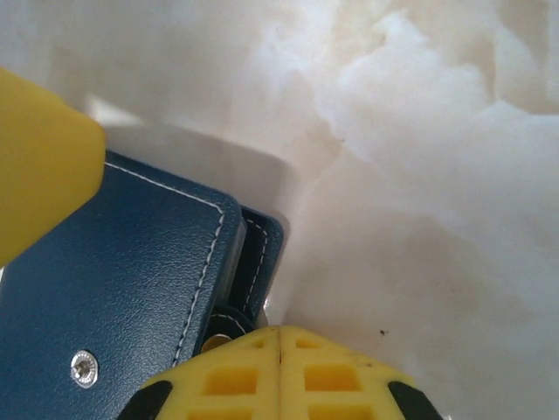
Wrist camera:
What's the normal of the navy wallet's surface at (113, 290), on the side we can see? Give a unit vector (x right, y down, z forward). x=-0.28, y=0.05, z=-0.96
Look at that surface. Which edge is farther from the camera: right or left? left
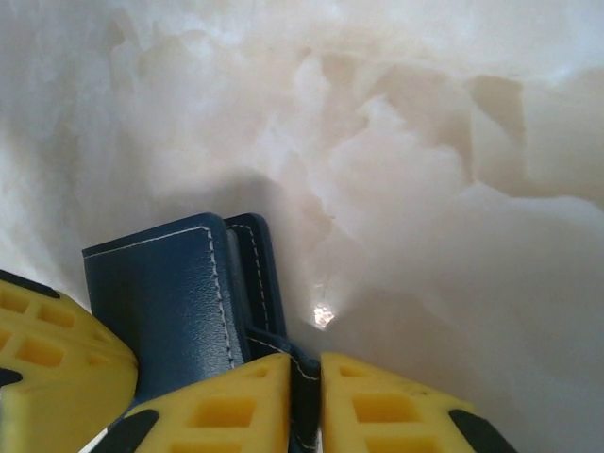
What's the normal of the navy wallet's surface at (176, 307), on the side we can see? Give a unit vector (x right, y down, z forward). x=-0.53, y=0.08, z=-0.84
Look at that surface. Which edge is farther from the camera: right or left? left
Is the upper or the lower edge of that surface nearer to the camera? upper
